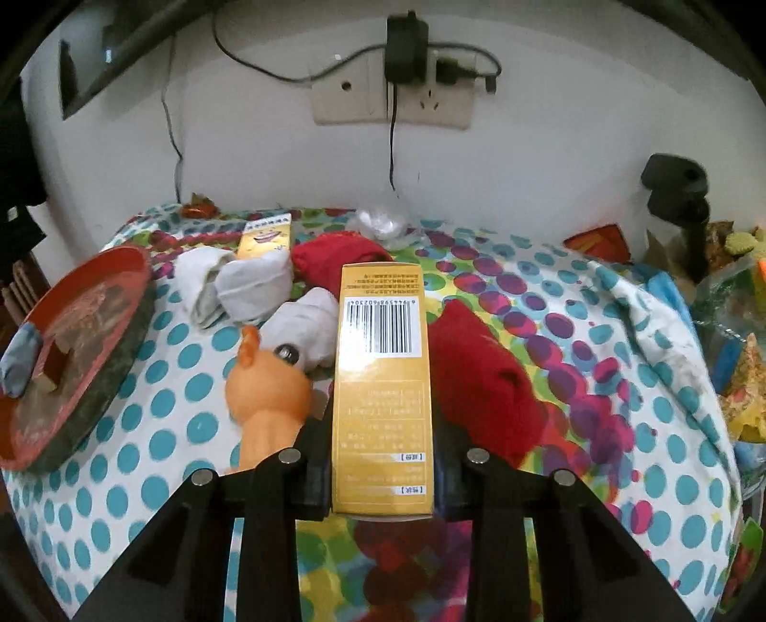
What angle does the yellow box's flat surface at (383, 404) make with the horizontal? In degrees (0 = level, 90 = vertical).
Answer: 14 degrees
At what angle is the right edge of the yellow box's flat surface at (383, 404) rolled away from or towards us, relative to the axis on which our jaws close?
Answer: towards by 3 degrees
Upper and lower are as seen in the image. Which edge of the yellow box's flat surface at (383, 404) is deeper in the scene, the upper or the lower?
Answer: upper
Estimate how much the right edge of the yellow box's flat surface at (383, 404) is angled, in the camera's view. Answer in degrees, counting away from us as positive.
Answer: -2
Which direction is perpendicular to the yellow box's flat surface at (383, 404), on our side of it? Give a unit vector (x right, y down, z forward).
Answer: x=-0.04, y=-0.53, z=-0.85
